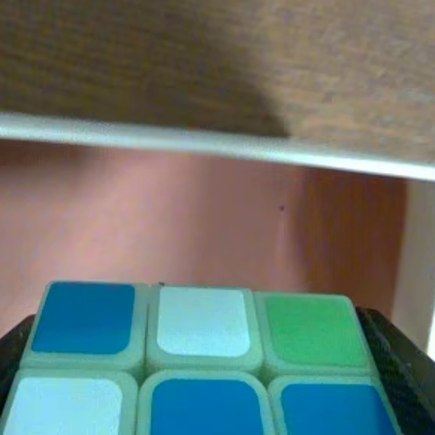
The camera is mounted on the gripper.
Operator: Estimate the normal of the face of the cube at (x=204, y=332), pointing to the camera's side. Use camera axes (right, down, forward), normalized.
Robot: [0.12, -0.76, -0.64]
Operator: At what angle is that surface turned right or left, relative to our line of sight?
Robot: 8 deg right
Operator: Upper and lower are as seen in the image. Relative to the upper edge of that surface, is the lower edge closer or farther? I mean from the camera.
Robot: closer
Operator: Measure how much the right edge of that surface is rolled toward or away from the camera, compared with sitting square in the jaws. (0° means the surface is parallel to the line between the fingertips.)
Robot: 5 deg away
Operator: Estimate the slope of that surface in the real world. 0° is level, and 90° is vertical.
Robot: 61 deg
